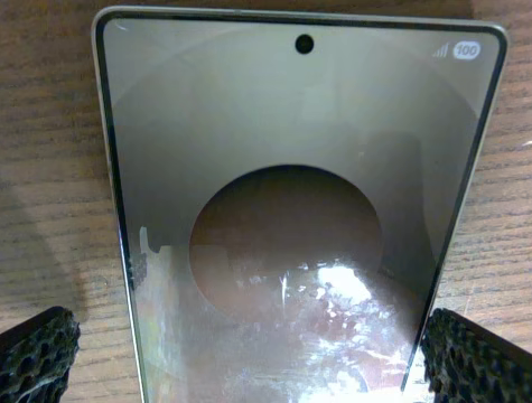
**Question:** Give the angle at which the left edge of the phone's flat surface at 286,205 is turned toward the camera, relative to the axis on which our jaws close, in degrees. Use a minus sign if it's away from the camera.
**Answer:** 2

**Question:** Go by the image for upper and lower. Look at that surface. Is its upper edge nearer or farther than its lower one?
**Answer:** Nearer

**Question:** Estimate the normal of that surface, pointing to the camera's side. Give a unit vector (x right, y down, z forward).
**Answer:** (0.06, 0.40, -0.91)

